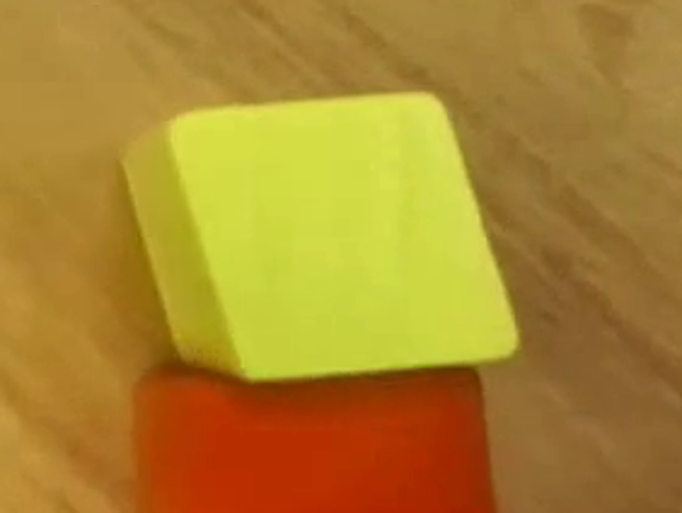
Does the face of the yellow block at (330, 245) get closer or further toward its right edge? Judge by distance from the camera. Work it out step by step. Normal (right, down, forward): [0.24, -0.03, -0.97]
Result: further
